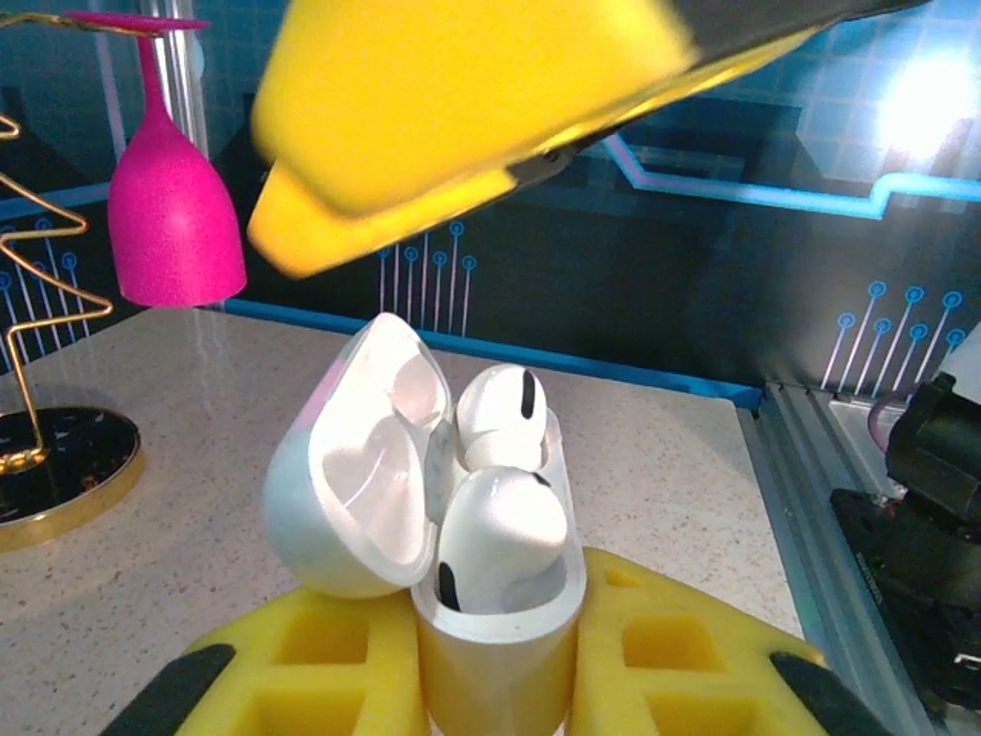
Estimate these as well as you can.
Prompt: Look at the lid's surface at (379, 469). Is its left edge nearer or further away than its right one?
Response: nearer

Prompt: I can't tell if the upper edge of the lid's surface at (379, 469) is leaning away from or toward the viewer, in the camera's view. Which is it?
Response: away from the viewer

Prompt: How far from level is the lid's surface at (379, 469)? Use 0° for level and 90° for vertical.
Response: 49°

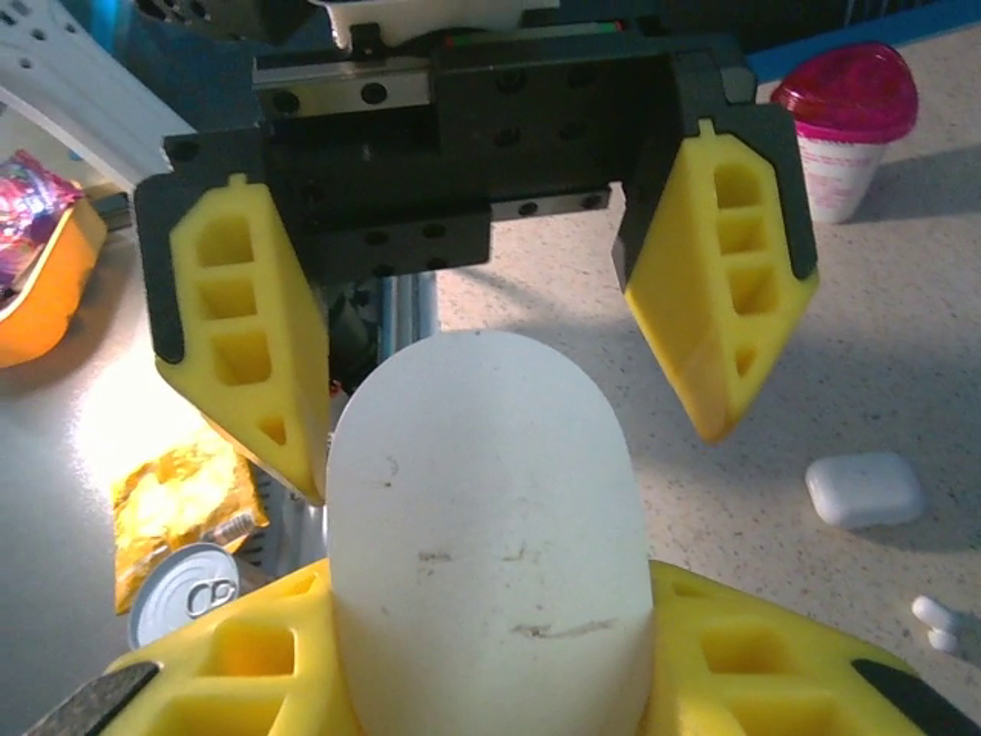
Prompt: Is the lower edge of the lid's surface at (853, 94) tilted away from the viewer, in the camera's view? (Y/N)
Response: N

